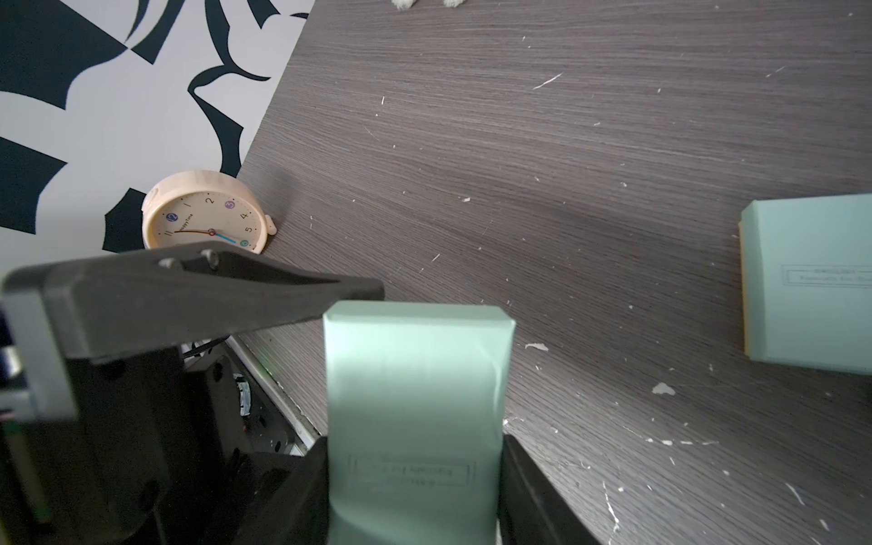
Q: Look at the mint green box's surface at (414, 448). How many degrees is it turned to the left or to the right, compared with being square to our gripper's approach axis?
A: 4° left
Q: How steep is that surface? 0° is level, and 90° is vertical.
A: 31°
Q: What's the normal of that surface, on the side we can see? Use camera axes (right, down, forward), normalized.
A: x=-0.03, y=0.05, z=-1.00
